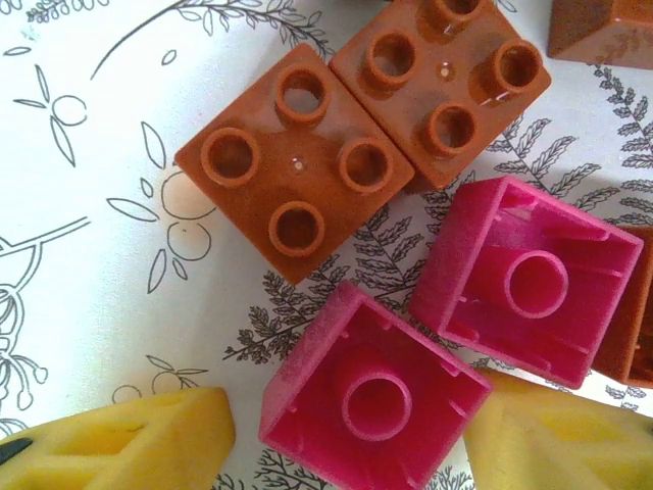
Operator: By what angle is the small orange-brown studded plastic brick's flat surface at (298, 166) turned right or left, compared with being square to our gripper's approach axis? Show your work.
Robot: Normal (right, down, forward): x=0.08, y=0.04, z=-1.00
Fingers: x=0.01, y=-0.43, z=0.90
Result: Right by 6 degrees
